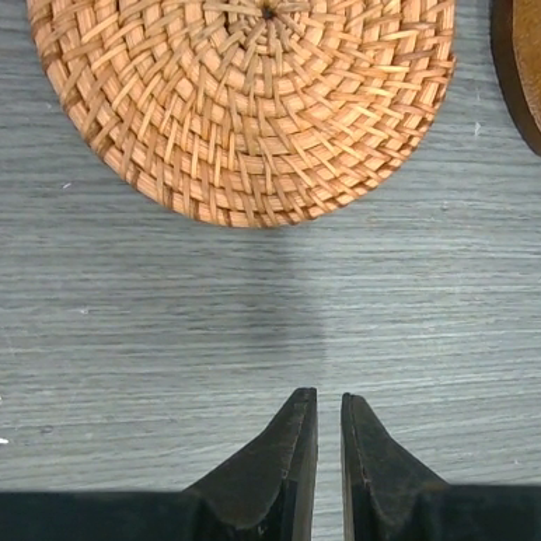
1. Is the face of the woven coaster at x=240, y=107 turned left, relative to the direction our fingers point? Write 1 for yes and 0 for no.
0
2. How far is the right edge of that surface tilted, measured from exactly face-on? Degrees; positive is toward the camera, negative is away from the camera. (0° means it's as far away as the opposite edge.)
-4
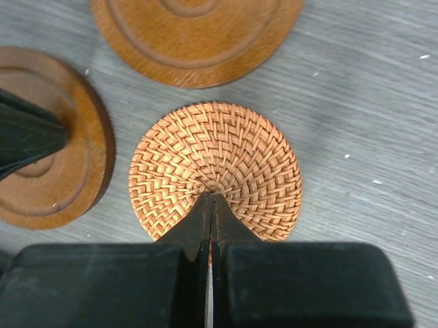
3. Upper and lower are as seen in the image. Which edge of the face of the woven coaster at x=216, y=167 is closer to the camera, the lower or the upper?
The upper edge.
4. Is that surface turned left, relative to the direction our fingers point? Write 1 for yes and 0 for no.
1
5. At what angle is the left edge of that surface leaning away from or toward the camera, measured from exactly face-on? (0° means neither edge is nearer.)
8 deg away from the camera.
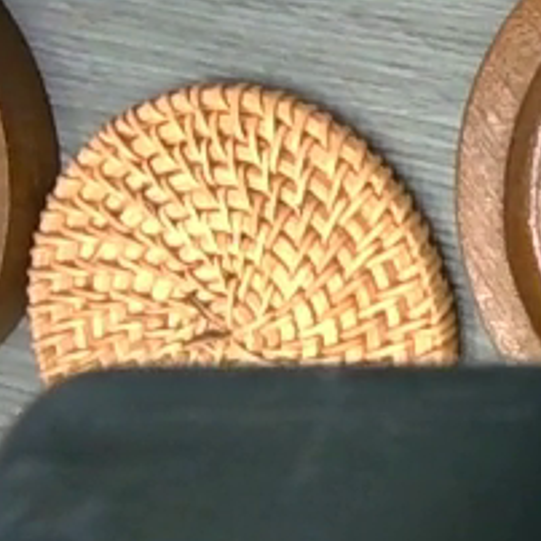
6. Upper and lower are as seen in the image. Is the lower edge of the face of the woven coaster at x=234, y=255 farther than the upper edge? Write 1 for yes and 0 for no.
1
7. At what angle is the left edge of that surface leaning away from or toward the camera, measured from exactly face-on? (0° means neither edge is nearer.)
42 deg away from the camera.
